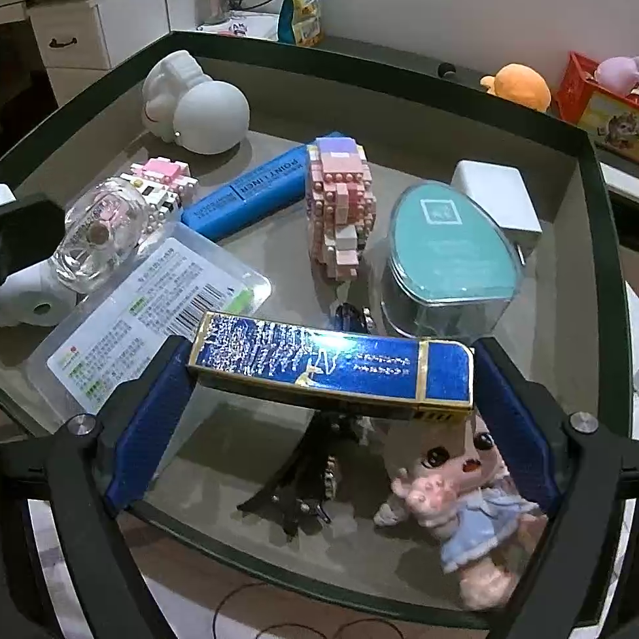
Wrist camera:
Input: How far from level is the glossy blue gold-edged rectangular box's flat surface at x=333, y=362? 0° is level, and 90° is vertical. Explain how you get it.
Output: Normal (right, down, forward): [-0.07, -0.47, -0.88]
Up: [0.05, -0.48, -0.88]
Result: 7°
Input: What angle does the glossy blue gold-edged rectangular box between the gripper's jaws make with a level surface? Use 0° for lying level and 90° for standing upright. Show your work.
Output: Ends: left x=193, y=340; right x=474, y=392
Axis, right to left (right, down, forward): [-0.97, -0.17, 0.17]
Up: [0.05, -0.48, -0.88]
Result: 6°
